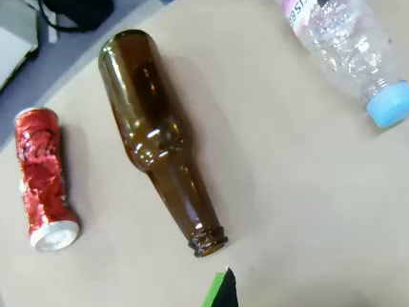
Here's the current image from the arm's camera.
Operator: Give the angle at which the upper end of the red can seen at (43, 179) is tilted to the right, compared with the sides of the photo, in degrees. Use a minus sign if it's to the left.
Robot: -10
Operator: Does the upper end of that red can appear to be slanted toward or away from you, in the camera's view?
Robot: away from me
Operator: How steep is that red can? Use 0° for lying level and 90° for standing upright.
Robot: 3 degrees
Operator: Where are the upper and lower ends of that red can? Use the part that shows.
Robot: (34, 107) and (59, 249)
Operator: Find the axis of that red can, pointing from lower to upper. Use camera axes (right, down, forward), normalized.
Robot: x=-0.31, y=-0.90, z=0.31
